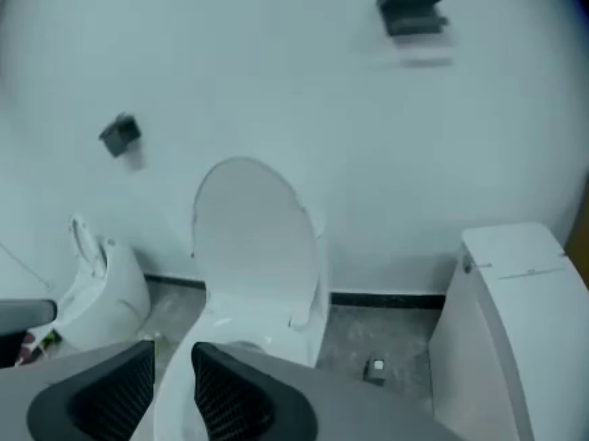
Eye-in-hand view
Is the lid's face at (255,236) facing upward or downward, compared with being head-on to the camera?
down
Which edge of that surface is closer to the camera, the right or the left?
right
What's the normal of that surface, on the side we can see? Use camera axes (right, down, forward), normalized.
[-0.15, 0.29, -0.94]
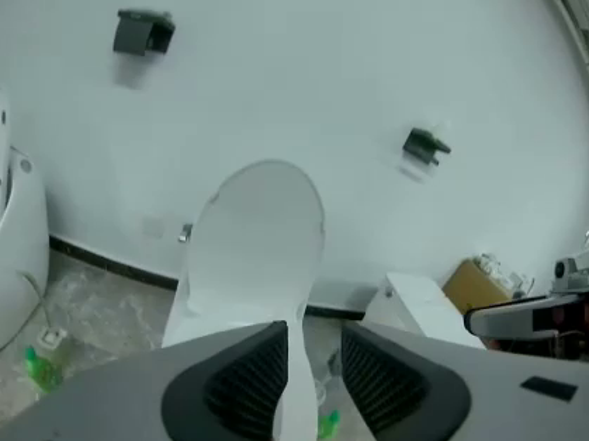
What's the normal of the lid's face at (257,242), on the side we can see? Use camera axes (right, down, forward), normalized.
[0.20, 0.26, -0.95]
